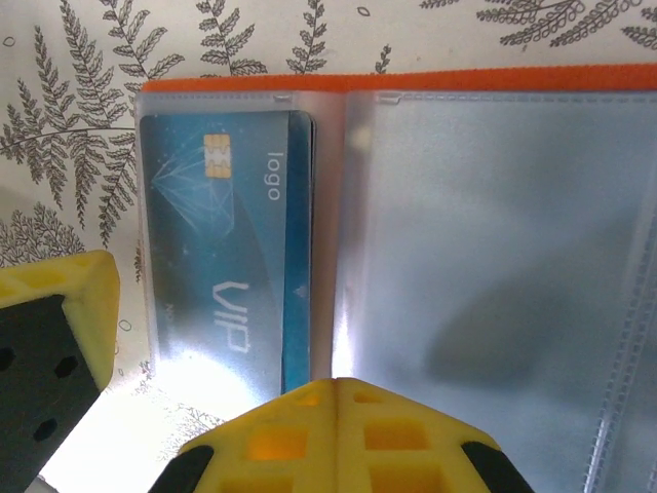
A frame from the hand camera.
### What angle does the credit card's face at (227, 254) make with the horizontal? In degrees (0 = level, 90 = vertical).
1 degree

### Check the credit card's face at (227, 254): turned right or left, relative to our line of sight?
Left

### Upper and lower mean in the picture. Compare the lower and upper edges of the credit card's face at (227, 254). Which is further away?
Lower

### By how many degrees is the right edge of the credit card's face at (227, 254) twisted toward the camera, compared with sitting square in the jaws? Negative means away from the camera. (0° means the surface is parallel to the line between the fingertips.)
23

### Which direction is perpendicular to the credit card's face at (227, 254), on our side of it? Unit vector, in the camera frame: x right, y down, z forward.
[-0.39, 0.20, -0.90]

